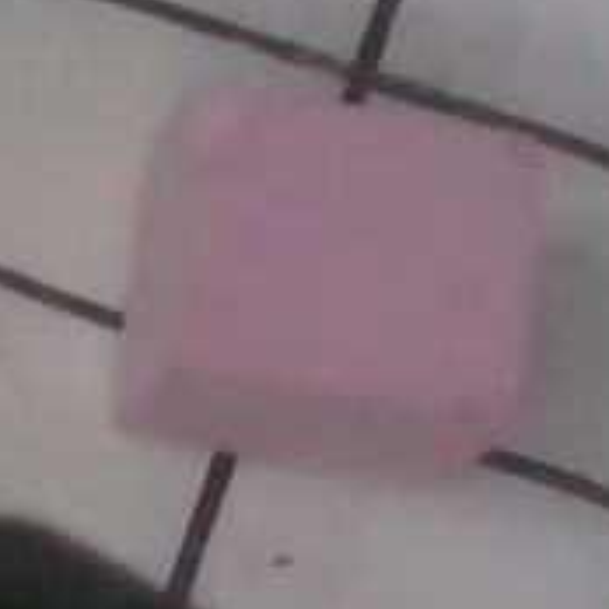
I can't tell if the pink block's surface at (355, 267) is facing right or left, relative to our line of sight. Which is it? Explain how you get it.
Normal (right, down, forward): x=0.21, y=-0.24, z=-0.95
Result: Right.

